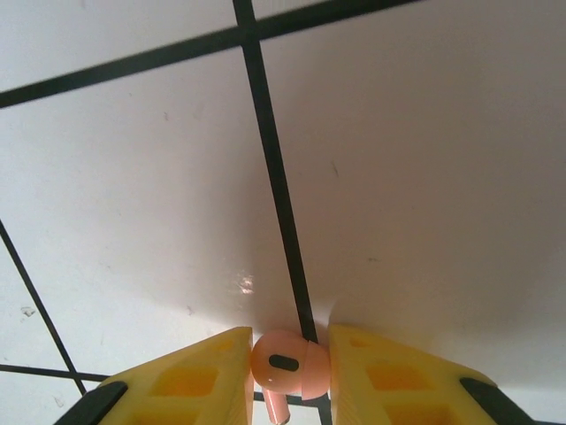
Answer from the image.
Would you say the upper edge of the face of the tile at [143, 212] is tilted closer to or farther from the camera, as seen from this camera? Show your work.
Normal (right, down, forward): [-0.28, 0.37, -0.89]
Result: Closer.

